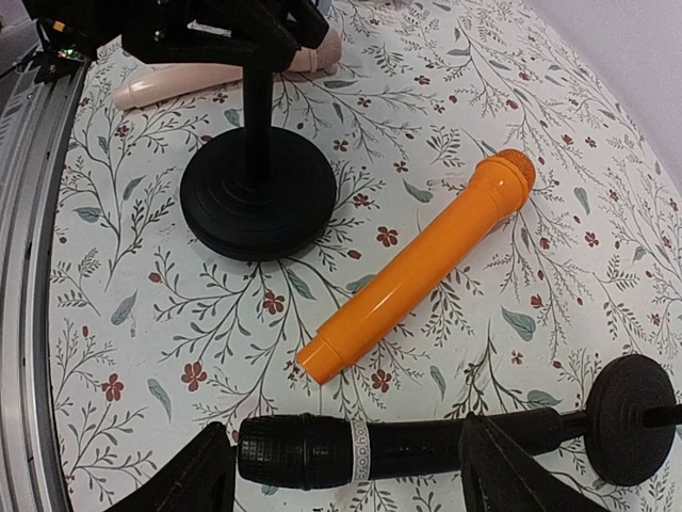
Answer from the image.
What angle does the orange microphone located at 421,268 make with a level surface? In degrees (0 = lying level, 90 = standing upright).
5°
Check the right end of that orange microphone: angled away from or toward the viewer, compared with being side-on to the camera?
away
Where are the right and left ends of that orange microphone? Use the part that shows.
527,157 and 309,373
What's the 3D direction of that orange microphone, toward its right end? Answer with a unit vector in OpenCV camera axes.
[0.73, -0.64, 0.24]
